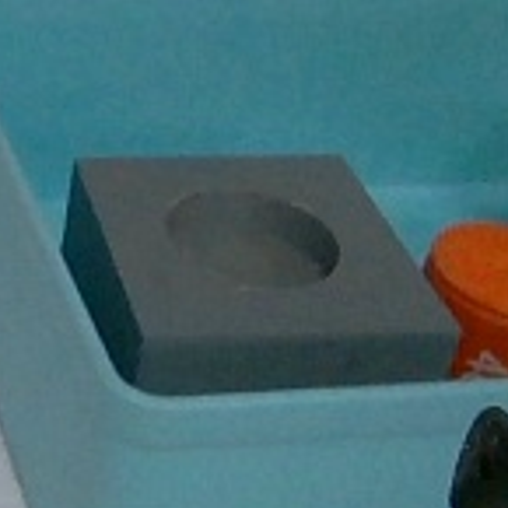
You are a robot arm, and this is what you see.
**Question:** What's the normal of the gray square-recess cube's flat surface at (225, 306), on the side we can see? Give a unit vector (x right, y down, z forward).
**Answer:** (0.21, -0.79, -0.58)

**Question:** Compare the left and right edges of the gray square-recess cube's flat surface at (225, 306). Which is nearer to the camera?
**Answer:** left

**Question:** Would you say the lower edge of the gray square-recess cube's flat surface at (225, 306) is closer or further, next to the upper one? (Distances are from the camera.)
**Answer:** closer

